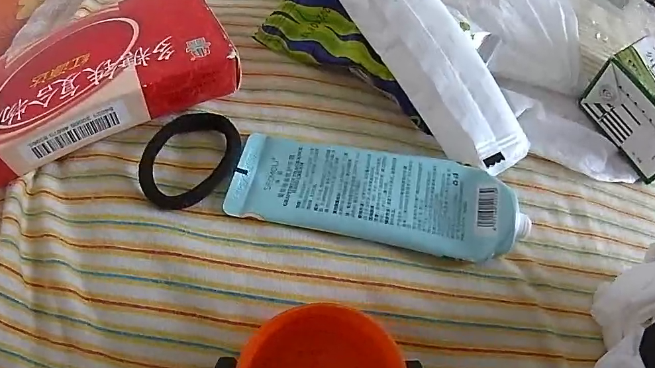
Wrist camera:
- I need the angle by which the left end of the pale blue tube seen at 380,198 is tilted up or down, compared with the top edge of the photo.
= 12 degrees up
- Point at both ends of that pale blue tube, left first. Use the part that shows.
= 228,170 and 529,233
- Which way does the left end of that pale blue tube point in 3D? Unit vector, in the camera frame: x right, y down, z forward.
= x=-0.98, y=-0.19, z=0.10
